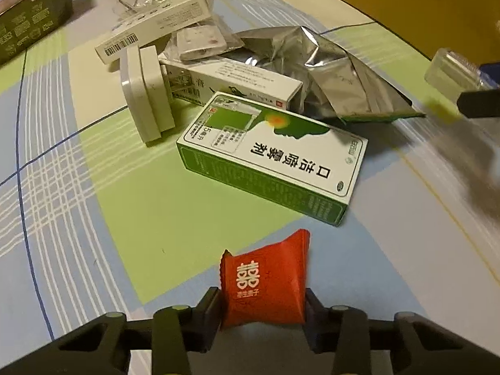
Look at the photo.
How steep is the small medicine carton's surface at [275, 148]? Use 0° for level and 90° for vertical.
1 degree
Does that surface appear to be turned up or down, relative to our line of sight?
Up
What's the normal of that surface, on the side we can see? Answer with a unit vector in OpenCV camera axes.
x=-0.03, y=-0.52, z=-0.85
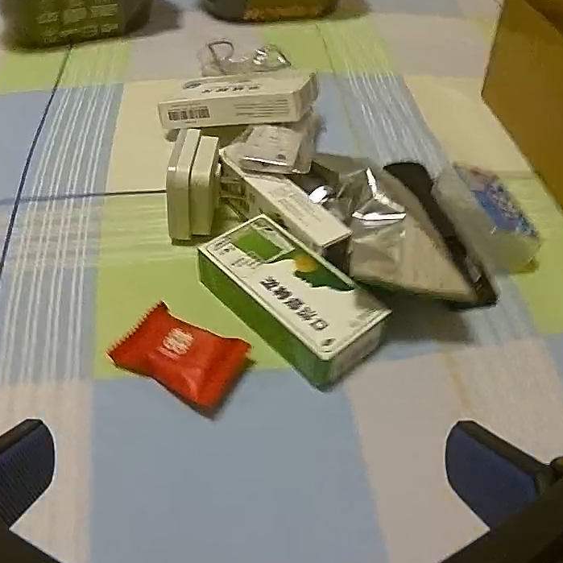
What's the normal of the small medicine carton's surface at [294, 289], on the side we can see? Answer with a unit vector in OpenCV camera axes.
x=0.06, y=-0.68, z=-0.73
